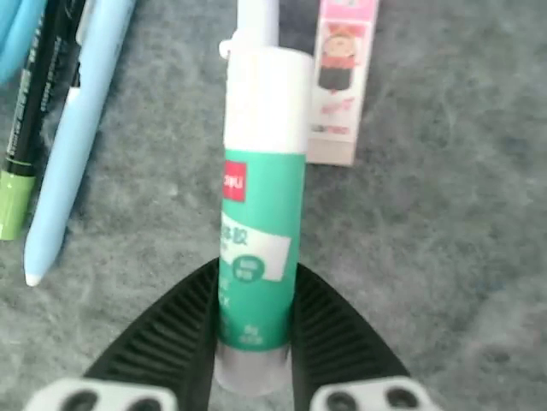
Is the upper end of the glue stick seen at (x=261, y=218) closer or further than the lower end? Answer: Closer
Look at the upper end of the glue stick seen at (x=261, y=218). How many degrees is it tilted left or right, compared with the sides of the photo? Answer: 4 degrees right
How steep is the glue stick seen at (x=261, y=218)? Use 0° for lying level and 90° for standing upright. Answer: 2 degrees
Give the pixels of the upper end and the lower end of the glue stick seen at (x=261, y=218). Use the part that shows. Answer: (x=273, y=47) and (x=249, y=395)
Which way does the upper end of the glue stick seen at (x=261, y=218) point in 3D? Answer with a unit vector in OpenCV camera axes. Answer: [0.07, -0.97, -0.23]
